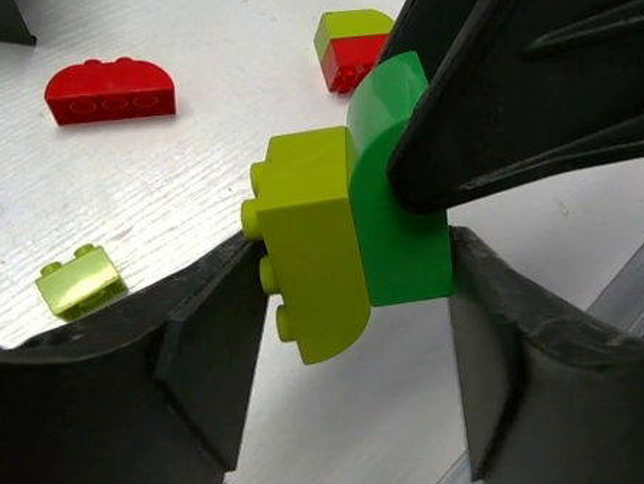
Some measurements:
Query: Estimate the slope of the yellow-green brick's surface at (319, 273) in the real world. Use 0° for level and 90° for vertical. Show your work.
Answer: Normal (right, down, forward): [-0.03, 0.66, -0.75]
Up: [0.19, -0.24, -0.95]
Result: 57°
